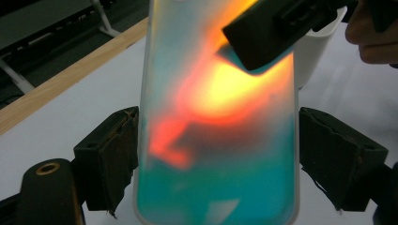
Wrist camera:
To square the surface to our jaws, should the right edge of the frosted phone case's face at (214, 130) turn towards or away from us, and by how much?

Turn it 2° away from us

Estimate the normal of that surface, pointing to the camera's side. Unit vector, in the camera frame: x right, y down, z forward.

x=-0.03, y=-0.10, z=-0.99

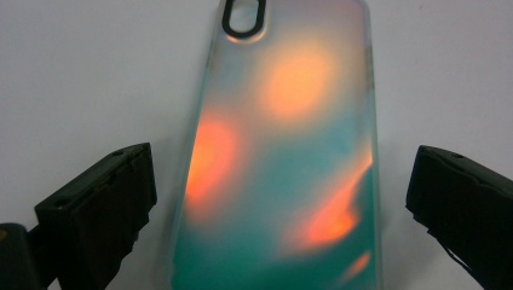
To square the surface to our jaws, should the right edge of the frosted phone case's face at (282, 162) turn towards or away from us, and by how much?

0°

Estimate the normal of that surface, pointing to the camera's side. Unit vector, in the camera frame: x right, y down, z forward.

x=0.00, y=-0.33, z=-0.94

